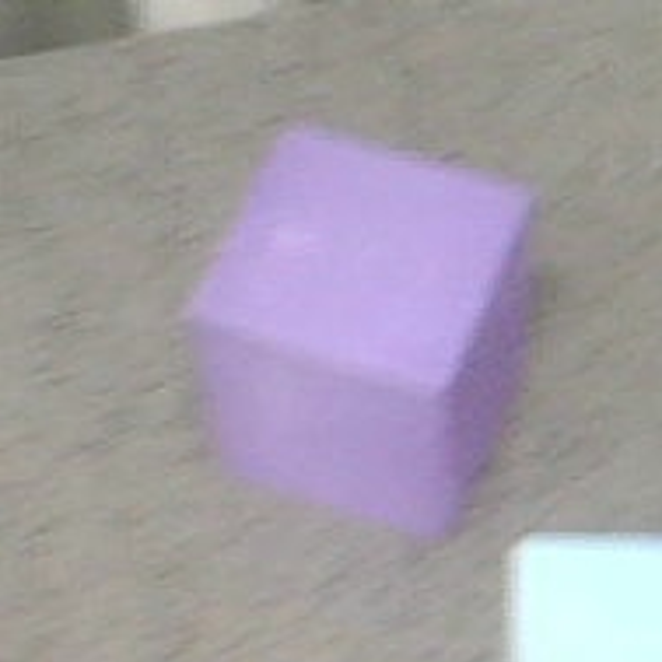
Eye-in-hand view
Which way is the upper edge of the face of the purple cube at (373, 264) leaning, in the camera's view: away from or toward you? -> away
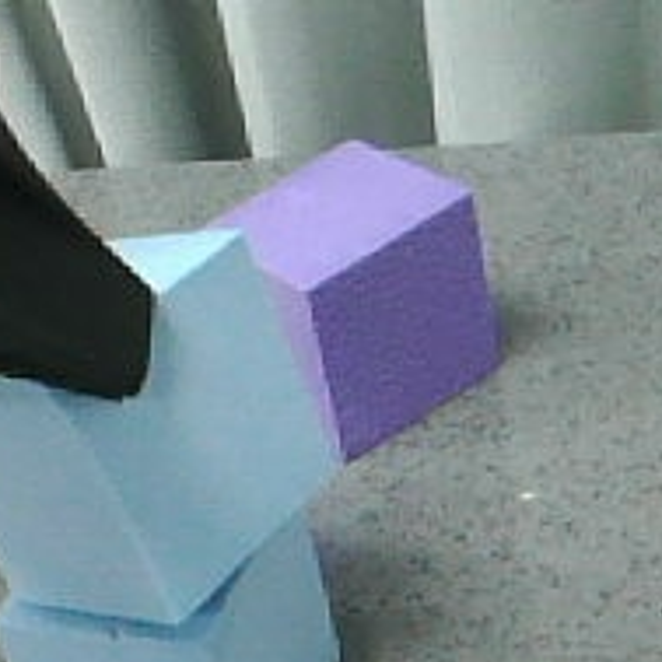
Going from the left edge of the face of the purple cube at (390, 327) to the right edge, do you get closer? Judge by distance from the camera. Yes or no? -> no
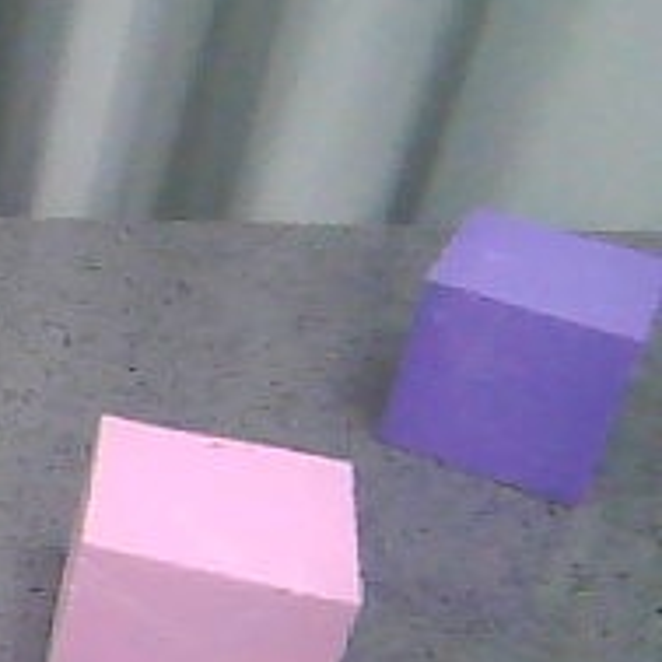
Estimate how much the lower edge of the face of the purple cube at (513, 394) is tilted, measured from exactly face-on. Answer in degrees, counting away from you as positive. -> 27
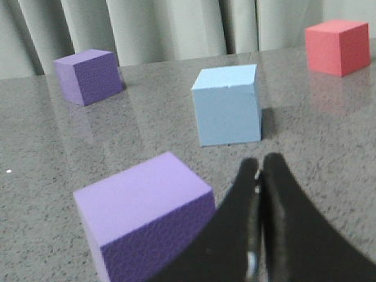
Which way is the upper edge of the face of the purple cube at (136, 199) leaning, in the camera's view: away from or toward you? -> away
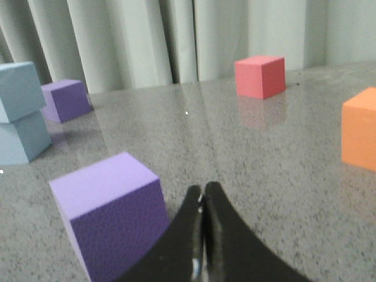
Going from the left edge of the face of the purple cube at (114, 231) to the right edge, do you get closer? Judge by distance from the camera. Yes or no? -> no
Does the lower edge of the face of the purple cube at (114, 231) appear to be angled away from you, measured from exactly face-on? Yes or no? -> yes
